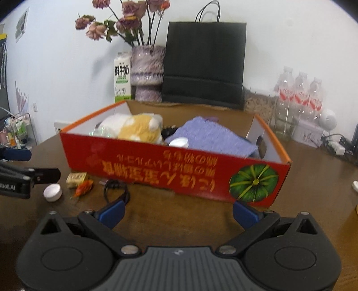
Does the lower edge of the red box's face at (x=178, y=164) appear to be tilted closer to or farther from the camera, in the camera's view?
farther from the camera
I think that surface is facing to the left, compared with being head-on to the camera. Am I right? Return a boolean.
true
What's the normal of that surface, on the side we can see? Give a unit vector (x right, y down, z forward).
[-0.23, 0.46, -0.86]
